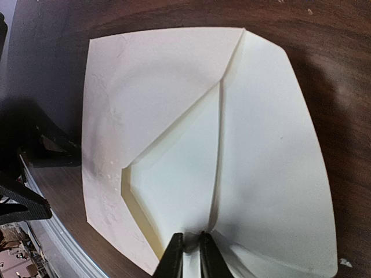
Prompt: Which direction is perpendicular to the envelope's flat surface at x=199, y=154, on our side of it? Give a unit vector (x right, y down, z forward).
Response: x=-0.49, y=0.15, z=-0.86

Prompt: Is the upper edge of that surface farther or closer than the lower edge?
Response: Closer.

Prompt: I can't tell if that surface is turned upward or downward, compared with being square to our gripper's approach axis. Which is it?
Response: Up.

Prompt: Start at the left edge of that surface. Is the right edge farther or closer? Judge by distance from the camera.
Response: Closer.

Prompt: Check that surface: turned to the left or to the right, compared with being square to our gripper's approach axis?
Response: Left.

